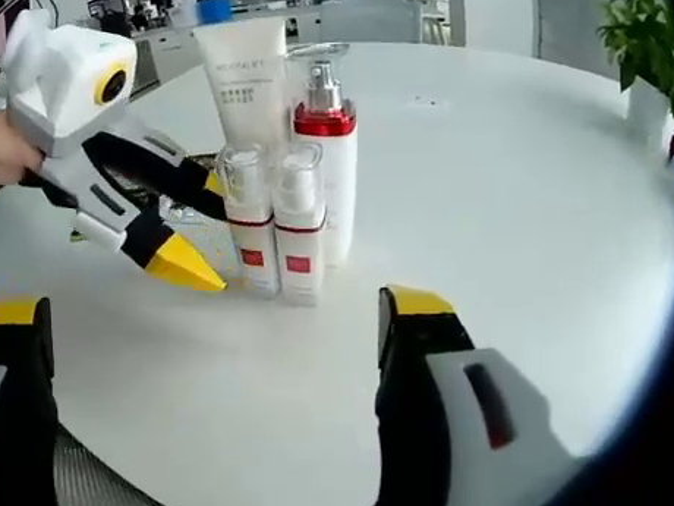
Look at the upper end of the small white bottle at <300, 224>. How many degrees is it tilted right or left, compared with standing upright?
1° right

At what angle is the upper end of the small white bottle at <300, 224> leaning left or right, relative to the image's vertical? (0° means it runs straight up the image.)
3° left

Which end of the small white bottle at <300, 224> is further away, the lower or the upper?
The lower end

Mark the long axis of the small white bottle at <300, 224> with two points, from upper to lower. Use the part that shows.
<295, 142> and <302, 304>

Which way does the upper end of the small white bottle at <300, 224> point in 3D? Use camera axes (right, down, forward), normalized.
[0.03, -0.74, -0.67]

